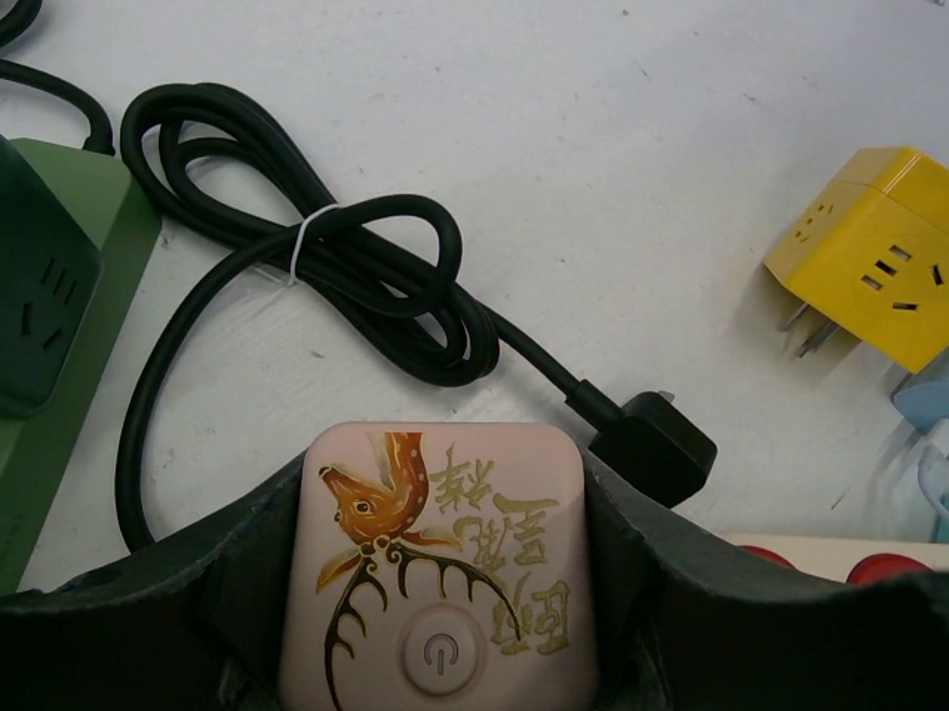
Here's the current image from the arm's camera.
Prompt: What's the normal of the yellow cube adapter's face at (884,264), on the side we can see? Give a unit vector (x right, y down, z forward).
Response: [-0.26, 0.01, -0.97]

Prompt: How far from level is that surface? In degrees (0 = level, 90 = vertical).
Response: 32°

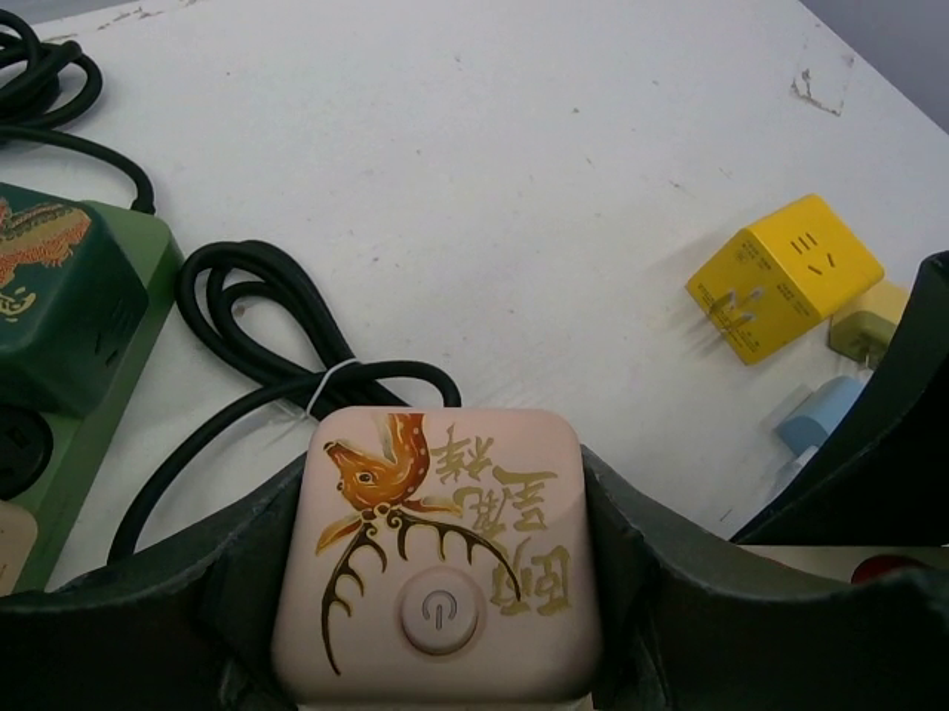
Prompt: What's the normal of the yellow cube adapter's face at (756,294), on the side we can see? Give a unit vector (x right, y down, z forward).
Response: [-0.81, 0.43, -0.39]

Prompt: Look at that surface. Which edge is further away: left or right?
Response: The left edge

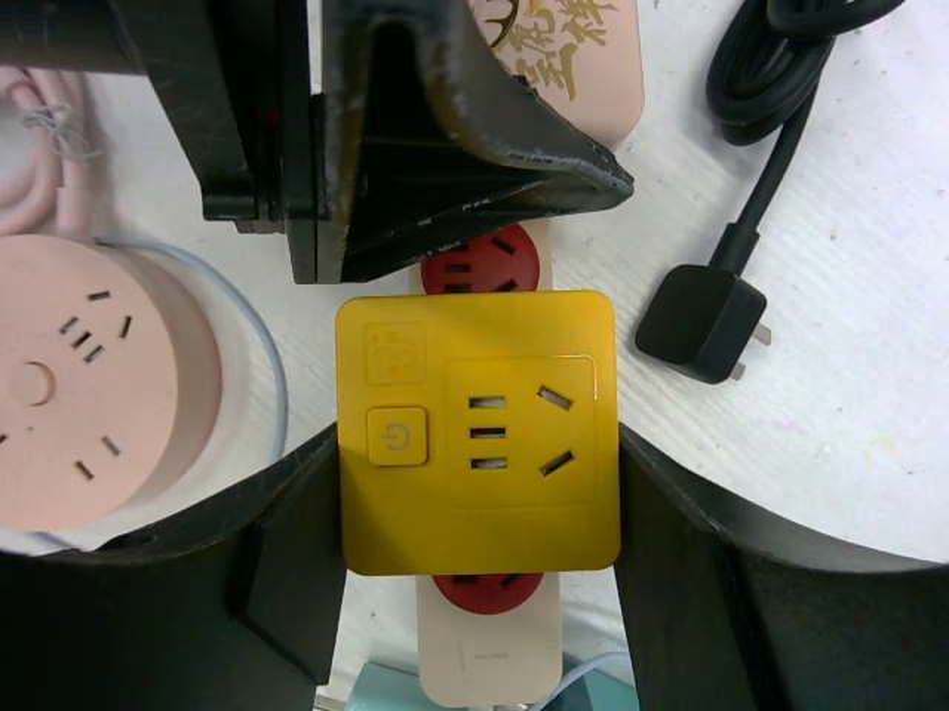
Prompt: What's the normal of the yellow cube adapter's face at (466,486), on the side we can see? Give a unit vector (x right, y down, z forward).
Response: [-0.01, 0.00, -1.00]

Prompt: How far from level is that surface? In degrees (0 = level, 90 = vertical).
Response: 2°

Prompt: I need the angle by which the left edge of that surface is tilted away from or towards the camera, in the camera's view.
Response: 2° away from the camera

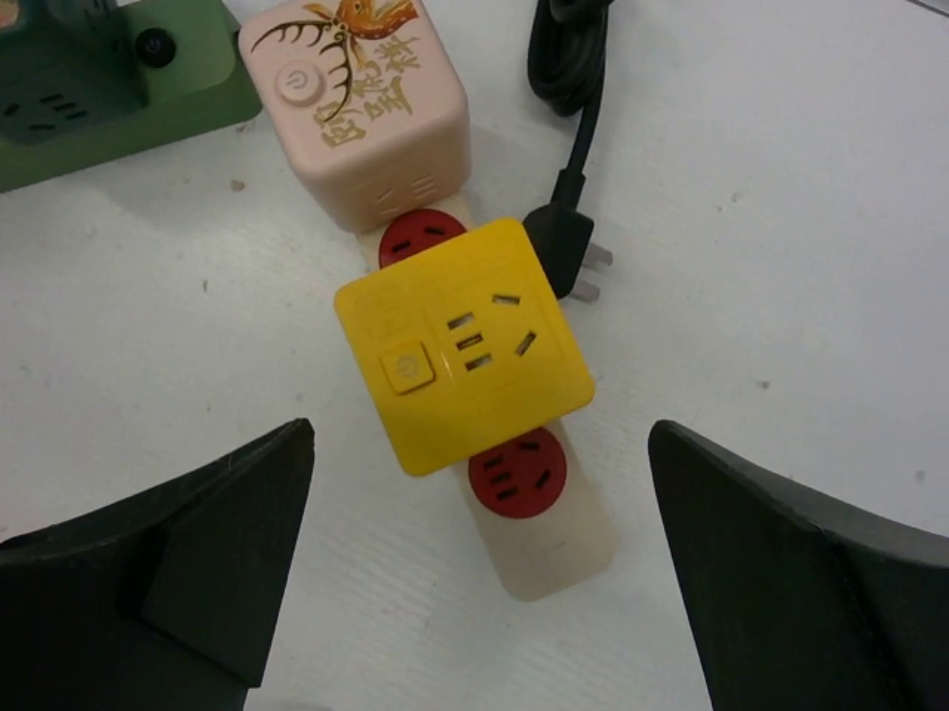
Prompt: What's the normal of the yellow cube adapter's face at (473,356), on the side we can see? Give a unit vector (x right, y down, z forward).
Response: [-0.04, -0.11, -0.99]

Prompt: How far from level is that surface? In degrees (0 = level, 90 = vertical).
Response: 2°

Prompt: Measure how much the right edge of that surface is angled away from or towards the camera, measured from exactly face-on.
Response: 2° towards the camera

